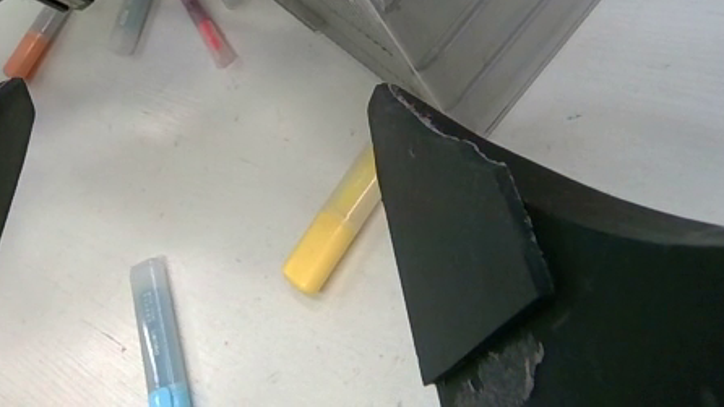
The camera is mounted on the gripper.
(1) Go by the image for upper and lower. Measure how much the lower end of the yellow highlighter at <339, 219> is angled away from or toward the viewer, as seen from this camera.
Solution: Toward by 3 degrees.
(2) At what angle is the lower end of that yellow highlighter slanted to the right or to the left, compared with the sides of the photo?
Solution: Left by 31 degrees.
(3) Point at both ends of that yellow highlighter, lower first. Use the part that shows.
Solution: <297, 288> and <380, 152>
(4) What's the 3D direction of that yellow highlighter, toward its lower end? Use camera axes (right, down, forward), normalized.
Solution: x=-0.53, y=0.84, z=-0.09
